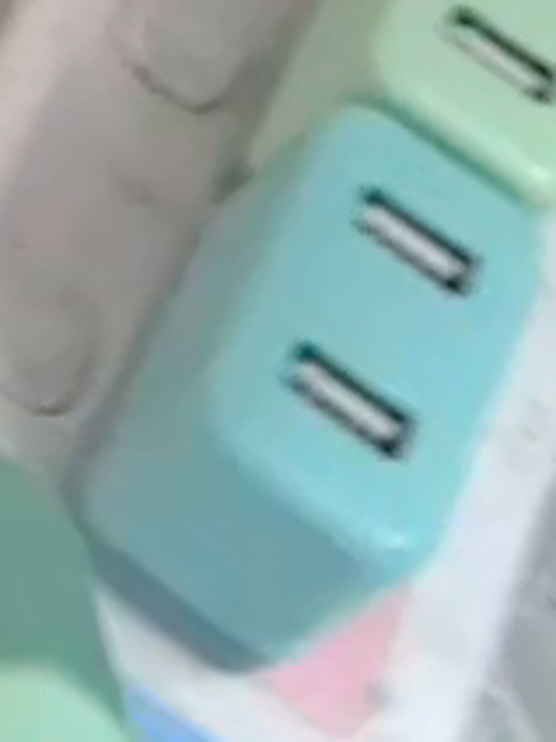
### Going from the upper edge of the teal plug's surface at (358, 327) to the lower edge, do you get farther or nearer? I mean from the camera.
nearer

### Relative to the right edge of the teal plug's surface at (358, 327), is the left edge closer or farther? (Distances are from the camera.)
closer

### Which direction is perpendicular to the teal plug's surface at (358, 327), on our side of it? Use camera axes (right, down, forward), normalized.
x=0.40, y=-0.31, z=-0.87

